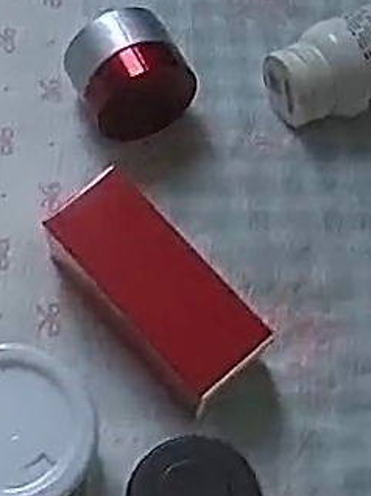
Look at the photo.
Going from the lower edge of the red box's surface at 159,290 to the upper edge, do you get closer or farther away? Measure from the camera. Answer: farther away
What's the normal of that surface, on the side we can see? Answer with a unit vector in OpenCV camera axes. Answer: (0.02, -0.35, -0.94)
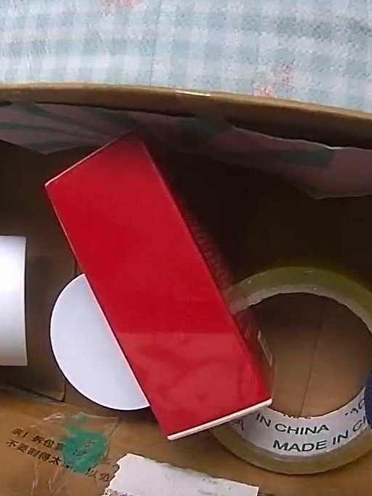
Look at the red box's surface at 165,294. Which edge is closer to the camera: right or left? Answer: the right edge
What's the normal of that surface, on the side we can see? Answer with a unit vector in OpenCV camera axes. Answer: (-0.25, 0.06, -0.97)
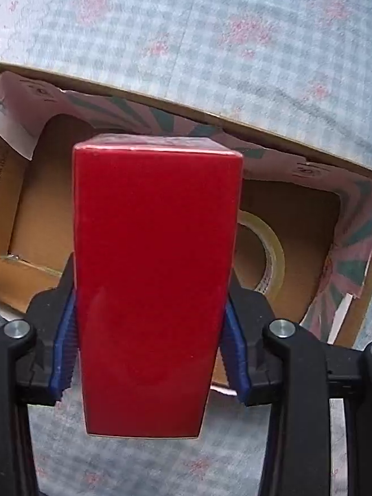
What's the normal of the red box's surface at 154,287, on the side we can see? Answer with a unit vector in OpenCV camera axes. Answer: (0.06, 0.29, -0.95)
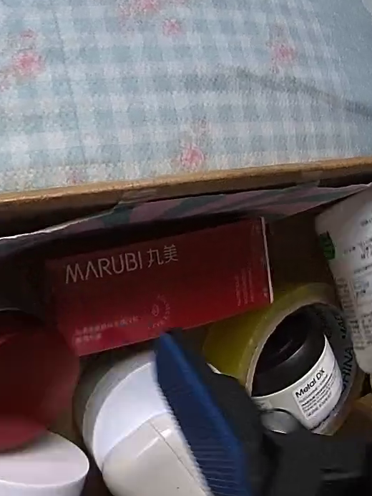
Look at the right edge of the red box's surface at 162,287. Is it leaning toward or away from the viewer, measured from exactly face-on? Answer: away from the viewer
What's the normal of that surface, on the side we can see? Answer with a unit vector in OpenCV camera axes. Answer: (0.43, 0.02, -0.90)
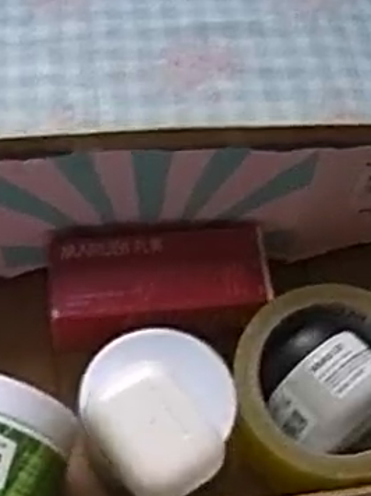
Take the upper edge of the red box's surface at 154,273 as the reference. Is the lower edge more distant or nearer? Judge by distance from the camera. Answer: nearer
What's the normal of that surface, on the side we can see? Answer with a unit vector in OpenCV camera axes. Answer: (0.06, -0.49, -0.87)
